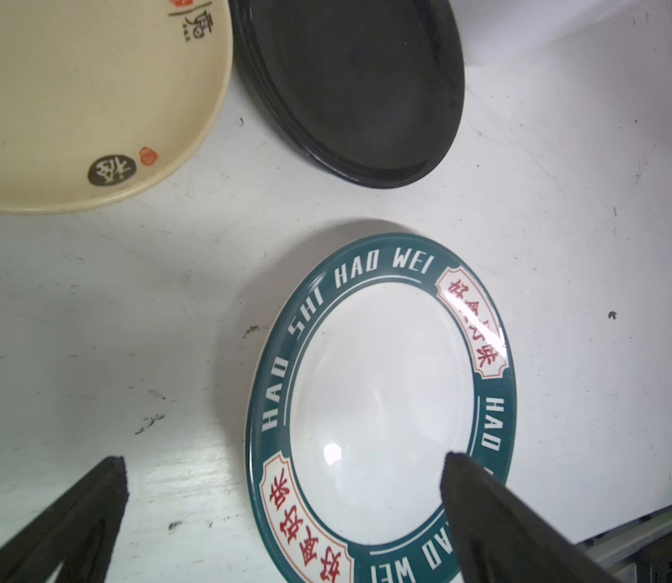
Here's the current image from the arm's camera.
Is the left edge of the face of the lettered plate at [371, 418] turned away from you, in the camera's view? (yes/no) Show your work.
Normal (right, down, forward): [0.56, -0.03, -0.83]
Result: no
